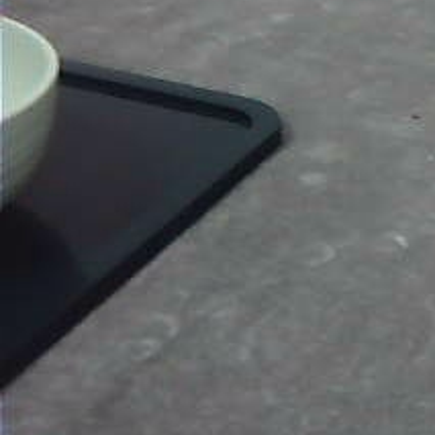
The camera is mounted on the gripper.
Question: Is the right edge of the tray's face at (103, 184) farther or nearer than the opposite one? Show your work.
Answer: Normal (right, down, forward): (-0.08, -0.84, -0.54)
Result: Nearer.

